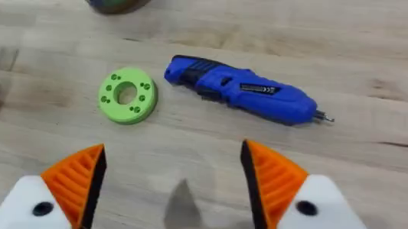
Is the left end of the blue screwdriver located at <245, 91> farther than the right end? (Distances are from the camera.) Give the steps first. Ends: left <168, 63>; right <333, 122>
Axis, right to left (right, down, forward): (-0.90, -0.37, 0.24)
Result: Yes
